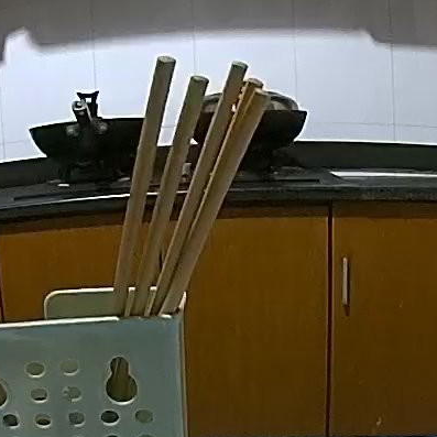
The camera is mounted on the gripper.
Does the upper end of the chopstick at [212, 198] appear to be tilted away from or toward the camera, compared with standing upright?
toward
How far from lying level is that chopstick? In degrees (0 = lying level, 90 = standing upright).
60°
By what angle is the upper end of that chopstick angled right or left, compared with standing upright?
right by 23°
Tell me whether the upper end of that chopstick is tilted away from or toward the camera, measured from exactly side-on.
toward
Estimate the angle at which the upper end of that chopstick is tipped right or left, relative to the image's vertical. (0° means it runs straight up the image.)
right by 23°
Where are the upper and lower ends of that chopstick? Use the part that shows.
[262, 83] and [164, 315]
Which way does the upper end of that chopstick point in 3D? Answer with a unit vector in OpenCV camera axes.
x=0.35, y=-0.84, z=-0.42
